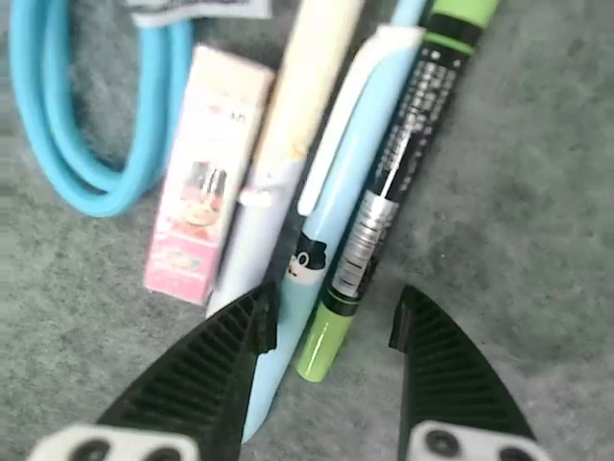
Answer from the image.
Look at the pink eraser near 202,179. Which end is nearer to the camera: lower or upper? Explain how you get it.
Ends: lower 169,299; upper 235,55
Axis, upper to lower (right, down, forward): (-0.33, 0.88, 0.33)
Result: upper
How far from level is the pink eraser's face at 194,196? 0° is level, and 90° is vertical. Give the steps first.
Normal (right, down, forward): (0.01, 0.36, -0.93)
Up: (-0.02, 0.38, -0.93)
Result: 2°
